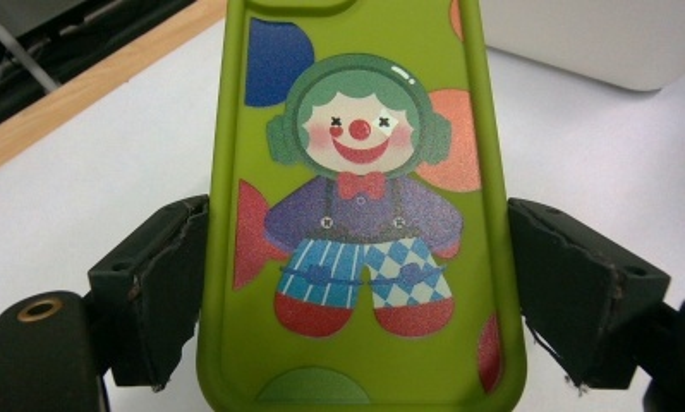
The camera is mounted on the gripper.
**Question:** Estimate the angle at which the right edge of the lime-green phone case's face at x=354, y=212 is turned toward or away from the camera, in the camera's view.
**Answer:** away from the camera by 6°

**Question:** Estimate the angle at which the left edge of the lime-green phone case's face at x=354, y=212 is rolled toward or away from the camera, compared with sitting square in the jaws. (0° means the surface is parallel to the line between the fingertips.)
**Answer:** toward the camera by 1°

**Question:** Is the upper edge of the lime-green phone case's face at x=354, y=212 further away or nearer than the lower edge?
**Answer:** further away

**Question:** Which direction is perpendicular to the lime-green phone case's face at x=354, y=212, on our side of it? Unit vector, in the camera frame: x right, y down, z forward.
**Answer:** (0.07, -0.25, -0.97)

